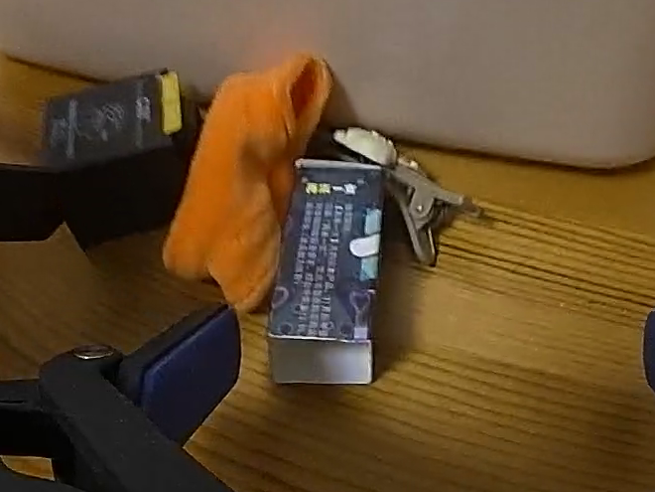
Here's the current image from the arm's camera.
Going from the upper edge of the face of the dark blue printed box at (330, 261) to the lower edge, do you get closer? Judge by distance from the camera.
Yes.
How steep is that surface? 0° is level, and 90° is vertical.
4 deg.
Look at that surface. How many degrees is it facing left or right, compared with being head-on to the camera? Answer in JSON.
{"direction": "left", "degrees": 9}
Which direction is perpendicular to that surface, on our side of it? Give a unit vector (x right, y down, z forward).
[-0.13, -0.52, -0.84]
